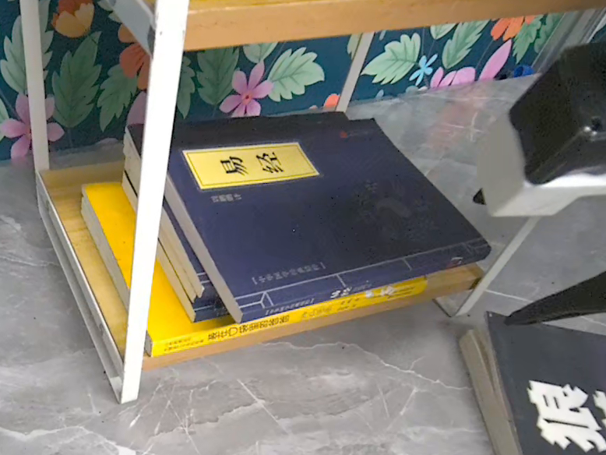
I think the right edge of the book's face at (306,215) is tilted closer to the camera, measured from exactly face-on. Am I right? No
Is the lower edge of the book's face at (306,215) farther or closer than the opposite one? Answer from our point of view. Closer
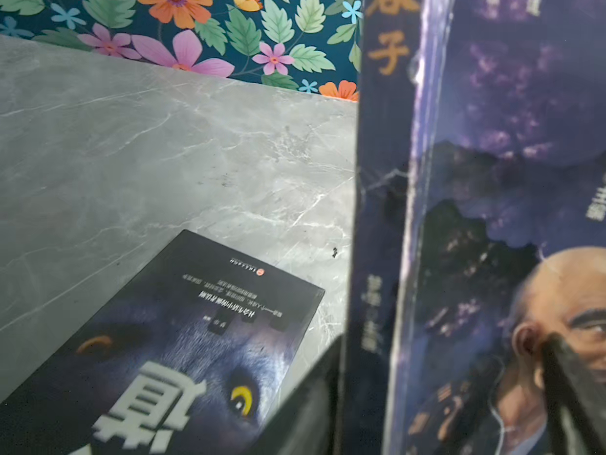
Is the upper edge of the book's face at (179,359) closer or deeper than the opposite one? Deeper
